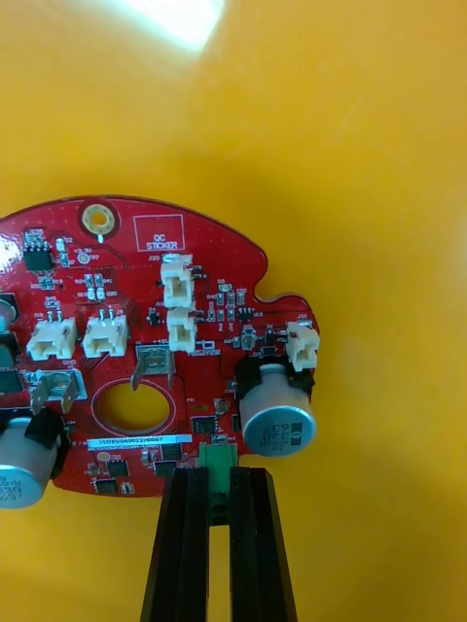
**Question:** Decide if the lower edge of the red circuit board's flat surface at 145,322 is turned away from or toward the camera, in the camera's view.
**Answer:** Away

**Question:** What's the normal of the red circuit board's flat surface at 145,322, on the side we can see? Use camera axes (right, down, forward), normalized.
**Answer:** x=0.08, y=0.50, z=-0.86

